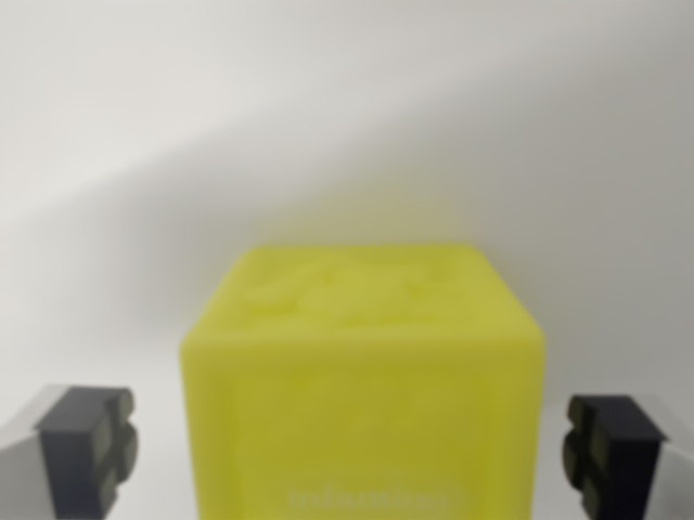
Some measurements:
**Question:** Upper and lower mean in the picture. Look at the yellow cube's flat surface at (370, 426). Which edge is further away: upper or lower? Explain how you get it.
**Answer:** Normal (right, down, forward): (-0.03, 0.24, -0.97)
Result: the lower edge

